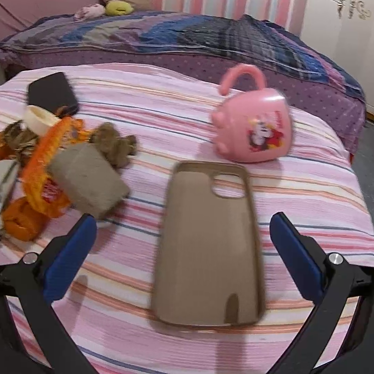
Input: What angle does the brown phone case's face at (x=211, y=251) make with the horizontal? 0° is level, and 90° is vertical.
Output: 2 degrees
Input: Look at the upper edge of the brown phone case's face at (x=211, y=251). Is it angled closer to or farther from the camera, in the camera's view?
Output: farther
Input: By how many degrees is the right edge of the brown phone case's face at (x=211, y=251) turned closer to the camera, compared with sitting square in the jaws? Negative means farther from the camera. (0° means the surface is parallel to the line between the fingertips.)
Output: -4
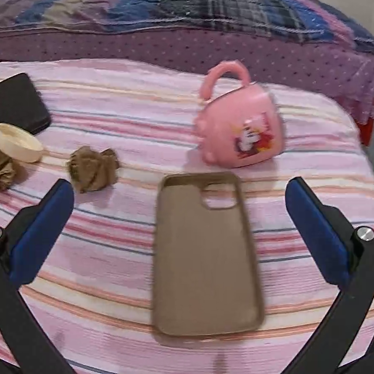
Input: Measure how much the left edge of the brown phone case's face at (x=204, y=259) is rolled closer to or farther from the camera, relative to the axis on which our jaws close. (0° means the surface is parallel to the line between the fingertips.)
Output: 0 degrees
